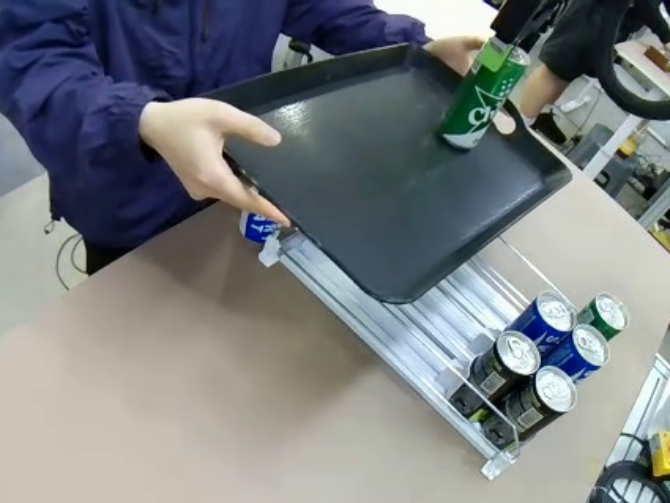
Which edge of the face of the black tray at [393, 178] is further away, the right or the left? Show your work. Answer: Normal (right, down, forward): [0.35, -0.58, -0.73]
Result: right
